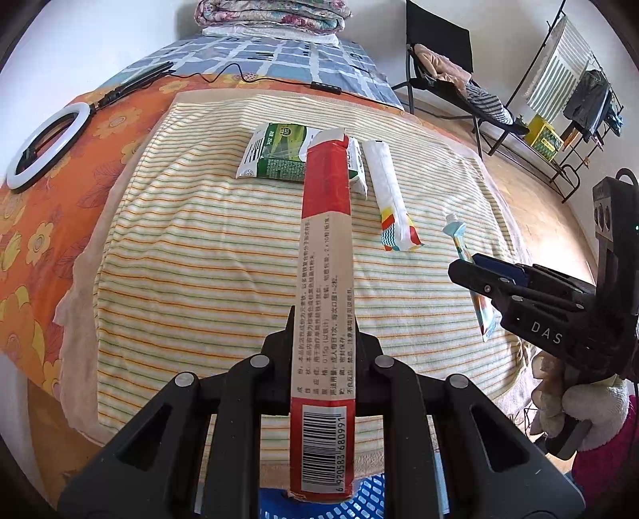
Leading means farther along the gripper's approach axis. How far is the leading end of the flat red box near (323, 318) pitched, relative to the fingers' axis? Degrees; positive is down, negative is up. -51
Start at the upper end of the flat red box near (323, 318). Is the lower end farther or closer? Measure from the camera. closer
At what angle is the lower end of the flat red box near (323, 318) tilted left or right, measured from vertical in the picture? left by 1°
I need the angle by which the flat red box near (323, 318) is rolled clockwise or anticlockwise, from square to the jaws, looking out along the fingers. clockwise by 2°
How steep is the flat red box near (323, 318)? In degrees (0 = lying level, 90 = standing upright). 6°
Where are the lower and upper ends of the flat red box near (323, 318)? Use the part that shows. (318, 502) and (327, 128)
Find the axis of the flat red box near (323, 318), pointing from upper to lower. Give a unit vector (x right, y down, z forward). [-0.03, 0.93, -0.37]
